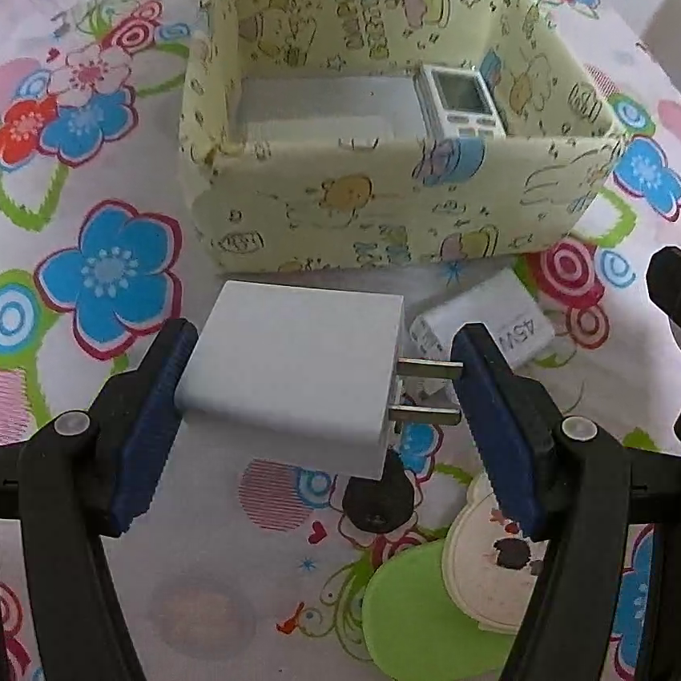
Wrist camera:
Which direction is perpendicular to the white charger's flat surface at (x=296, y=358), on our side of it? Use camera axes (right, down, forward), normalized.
[-0.05, -0.46, -0.89]
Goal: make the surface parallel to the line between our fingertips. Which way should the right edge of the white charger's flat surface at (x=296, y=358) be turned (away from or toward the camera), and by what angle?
Turn it 6° away from the camera
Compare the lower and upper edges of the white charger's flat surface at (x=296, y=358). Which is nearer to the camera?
The lower edge
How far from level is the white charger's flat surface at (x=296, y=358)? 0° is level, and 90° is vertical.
12°
